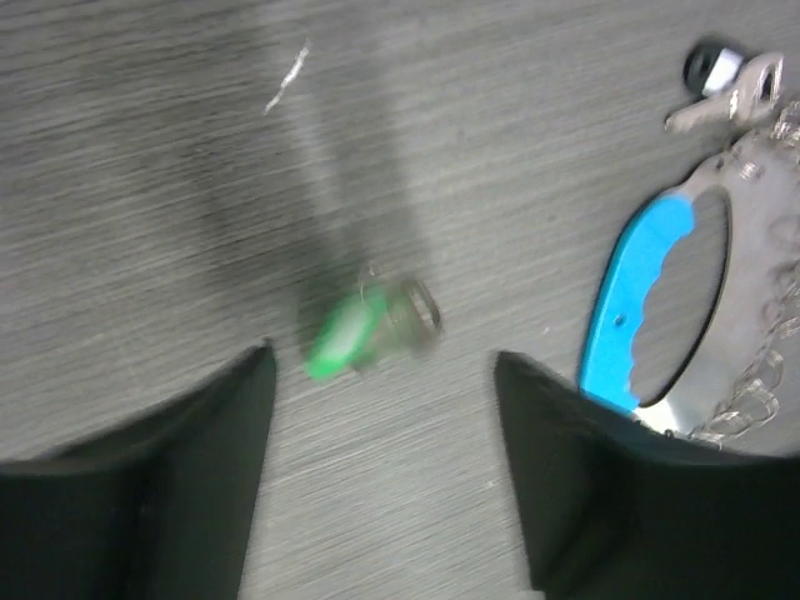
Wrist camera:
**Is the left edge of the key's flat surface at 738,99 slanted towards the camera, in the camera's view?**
yes

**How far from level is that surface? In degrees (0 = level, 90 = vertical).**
1 deg

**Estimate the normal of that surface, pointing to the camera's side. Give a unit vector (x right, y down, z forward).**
x=0.30, y=0.35, z=-0.88

